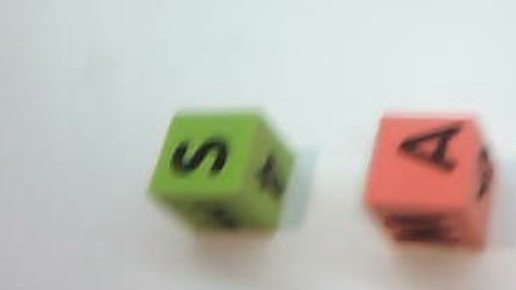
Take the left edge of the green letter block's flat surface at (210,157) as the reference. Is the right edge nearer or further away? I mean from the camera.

Nearer.

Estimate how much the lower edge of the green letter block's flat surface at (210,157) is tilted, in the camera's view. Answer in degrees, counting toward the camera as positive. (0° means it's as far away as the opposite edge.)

34

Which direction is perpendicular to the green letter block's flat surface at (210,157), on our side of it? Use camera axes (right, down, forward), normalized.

[-0.39, -0.52, -0.76]

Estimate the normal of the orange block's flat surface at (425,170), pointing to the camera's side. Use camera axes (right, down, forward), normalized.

[-0.42, -0.49, -0.77]

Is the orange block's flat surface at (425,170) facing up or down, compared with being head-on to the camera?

Up.

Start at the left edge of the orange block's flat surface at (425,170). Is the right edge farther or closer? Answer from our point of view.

Closer.

